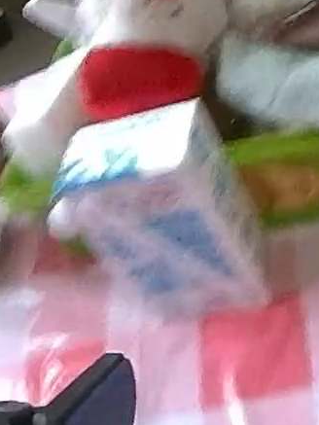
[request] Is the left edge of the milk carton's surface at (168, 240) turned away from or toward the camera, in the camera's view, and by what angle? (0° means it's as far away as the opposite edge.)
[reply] 9 deg away from the camera
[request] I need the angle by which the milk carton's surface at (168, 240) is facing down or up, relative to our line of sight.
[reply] 50 deg down
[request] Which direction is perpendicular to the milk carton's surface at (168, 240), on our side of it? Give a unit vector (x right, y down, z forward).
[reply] (-0.12, 0.73, -0.67)
